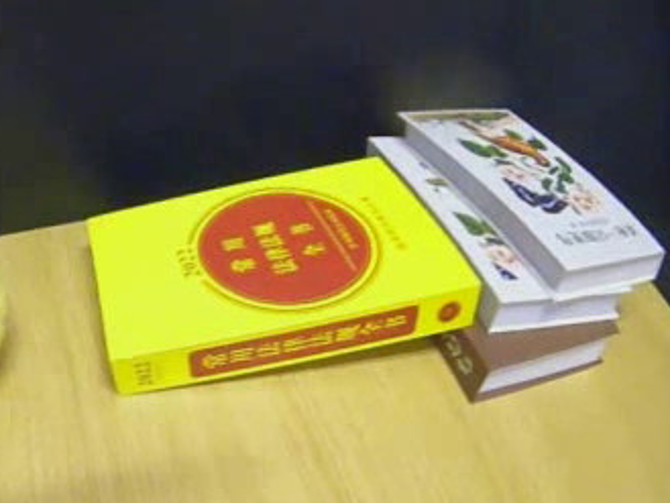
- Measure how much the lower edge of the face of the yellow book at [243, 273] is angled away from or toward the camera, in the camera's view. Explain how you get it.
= Normal (right, down, forward): x=0.01, y=-0.76, z=-0.64
Result: toward by 48 deg
